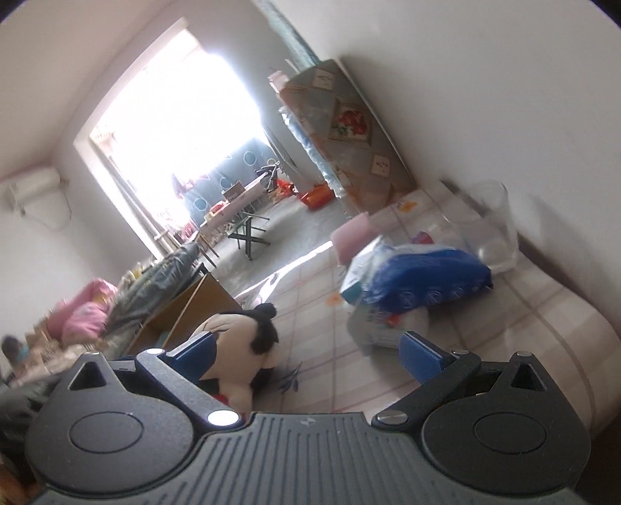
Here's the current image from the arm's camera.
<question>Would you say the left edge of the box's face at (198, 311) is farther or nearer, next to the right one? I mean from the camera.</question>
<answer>nearer</answer>
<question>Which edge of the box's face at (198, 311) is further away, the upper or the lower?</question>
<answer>upper</answer>
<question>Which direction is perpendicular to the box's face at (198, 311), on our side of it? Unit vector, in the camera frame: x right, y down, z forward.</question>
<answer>(0.79, -0.53, -0.30)</answer>
